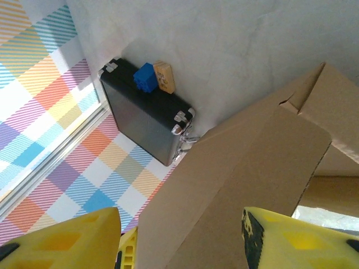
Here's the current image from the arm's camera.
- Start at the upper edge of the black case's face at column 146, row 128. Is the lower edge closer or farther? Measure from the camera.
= farther
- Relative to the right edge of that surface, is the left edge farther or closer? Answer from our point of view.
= farther
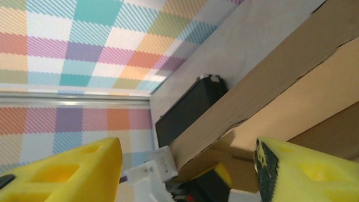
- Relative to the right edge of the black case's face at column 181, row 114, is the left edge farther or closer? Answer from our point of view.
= farther
